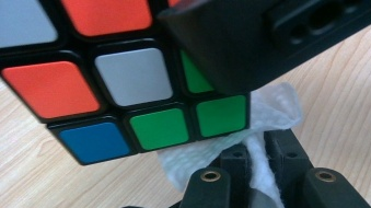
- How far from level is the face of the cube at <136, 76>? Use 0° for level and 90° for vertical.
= 83 deg
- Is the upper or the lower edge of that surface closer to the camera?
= The upper edge
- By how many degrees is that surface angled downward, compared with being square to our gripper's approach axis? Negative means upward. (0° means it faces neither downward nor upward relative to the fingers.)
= 29
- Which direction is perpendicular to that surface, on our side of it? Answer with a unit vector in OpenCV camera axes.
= (0.12, 0.62, -0.78)
